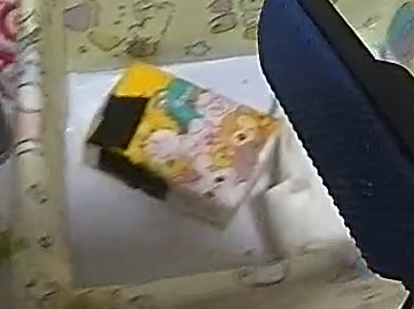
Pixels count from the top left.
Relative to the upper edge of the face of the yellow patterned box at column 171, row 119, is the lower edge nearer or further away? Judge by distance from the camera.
nearer
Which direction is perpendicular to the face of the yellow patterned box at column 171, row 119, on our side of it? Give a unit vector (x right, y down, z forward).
(0.10, -0.47, -0.88)
